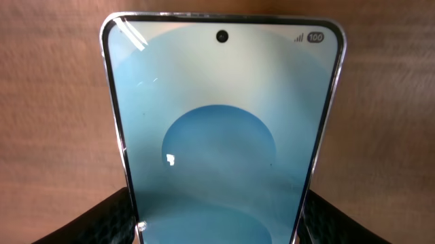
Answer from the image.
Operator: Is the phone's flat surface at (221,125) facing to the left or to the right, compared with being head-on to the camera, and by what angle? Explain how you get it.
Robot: Normal (right, down, forward): x=-0.02, y=0.38, z=-0.92
Result: 0°
